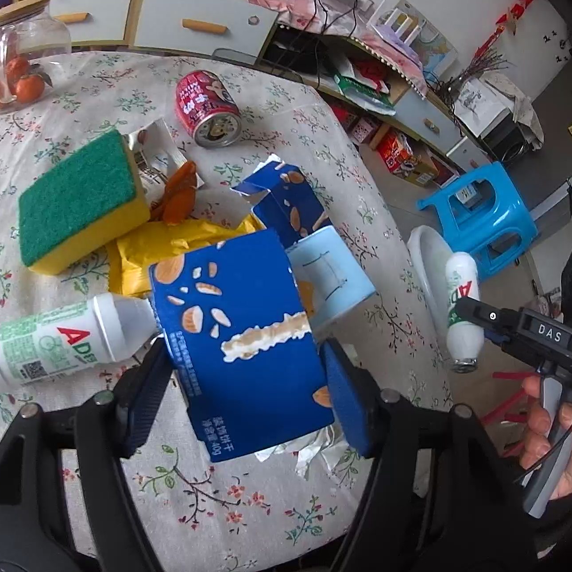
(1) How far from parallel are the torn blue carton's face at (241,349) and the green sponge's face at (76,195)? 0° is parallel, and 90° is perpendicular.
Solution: 5°
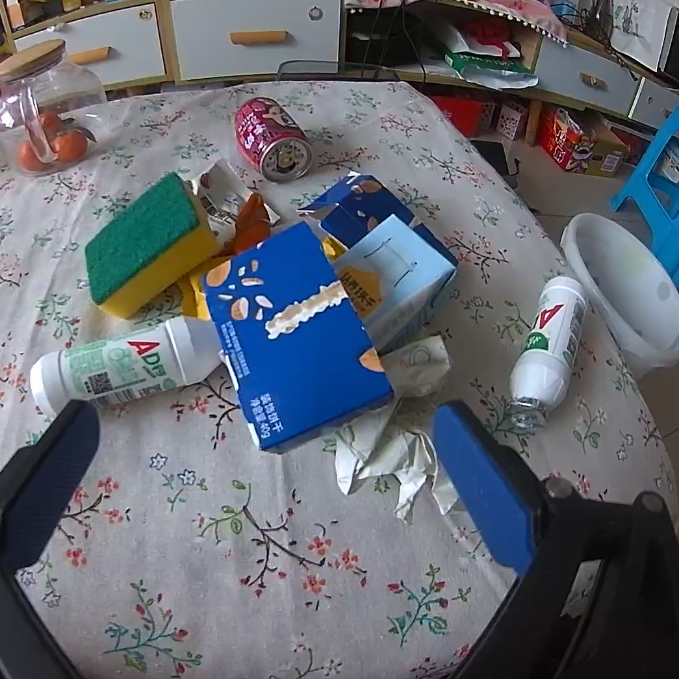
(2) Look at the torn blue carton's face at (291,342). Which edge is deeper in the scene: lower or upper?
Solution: the upper edge
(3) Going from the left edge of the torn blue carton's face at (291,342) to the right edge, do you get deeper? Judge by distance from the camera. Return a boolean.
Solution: false
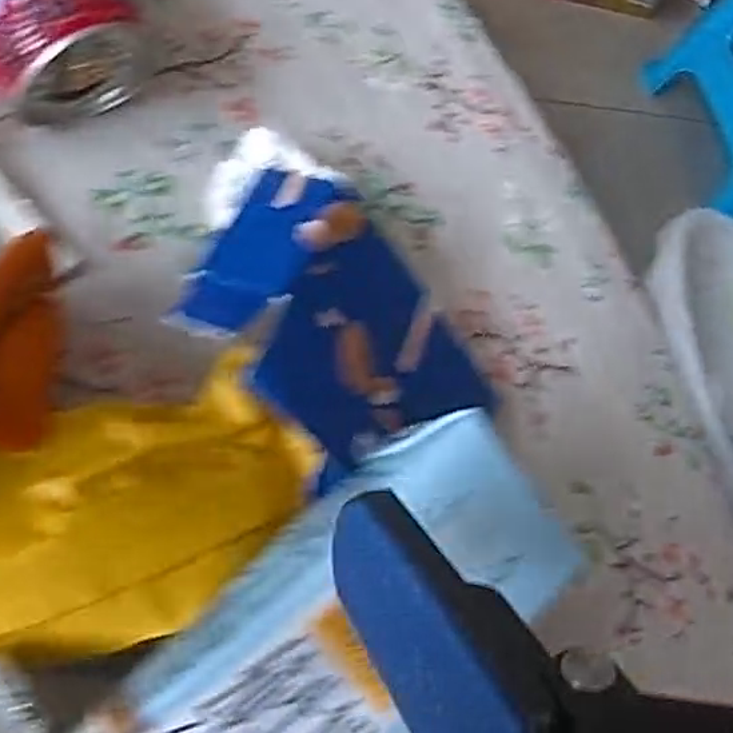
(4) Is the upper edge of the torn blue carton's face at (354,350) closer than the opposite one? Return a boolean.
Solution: false
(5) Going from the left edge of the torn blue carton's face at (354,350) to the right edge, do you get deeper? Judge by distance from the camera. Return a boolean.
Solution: true
